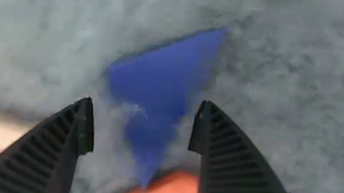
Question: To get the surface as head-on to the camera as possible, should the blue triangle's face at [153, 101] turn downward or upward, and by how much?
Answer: Turn it 13 deg upward

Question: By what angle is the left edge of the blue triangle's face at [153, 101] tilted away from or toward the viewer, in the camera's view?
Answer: 3 deg toward the viewer

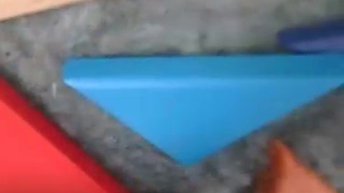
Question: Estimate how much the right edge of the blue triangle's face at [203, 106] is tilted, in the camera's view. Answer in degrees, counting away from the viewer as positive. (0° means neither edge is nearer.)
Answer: 4

